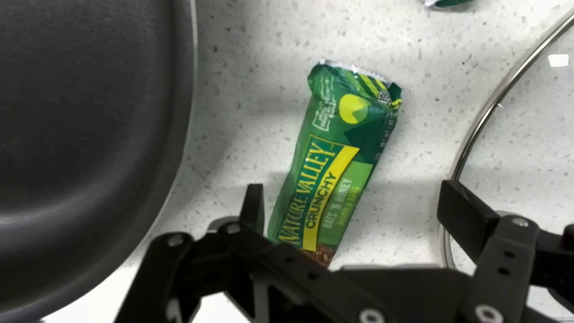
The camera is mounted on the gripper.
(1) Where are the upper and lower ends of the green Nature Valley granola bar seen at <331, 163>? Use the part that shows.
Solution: <366, 71> and <296, 254>
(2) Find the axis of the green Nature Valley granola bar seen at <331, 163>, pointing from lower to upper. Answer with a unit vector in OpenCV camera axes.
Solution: x=0.27, y=-0.87, z=-0.41
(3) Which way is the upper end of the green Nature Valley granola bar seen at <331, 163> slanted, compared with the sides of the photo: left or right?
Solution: Right
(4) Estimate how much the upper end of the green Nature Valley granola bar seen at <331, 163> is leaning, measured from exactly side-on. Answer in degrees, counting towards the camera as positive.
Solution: 24
